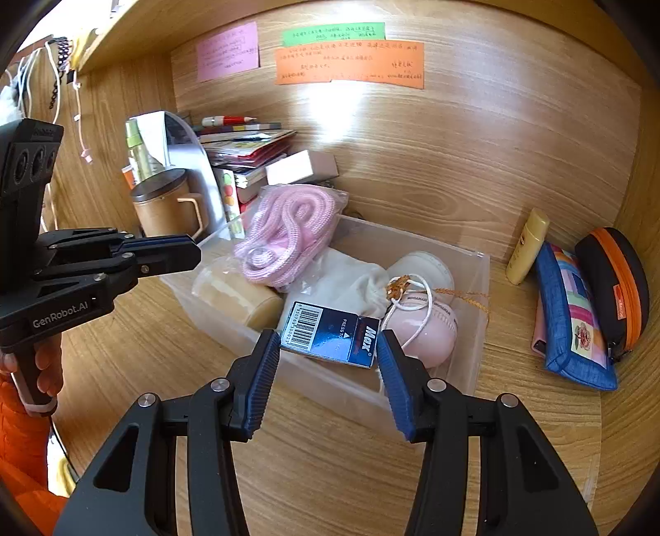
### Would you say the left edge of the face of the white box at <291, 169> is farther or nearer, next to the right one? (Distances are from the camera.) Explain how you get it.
Normal (right, down, forward): [-0.46, 0.35, -0.82]
Result: farther

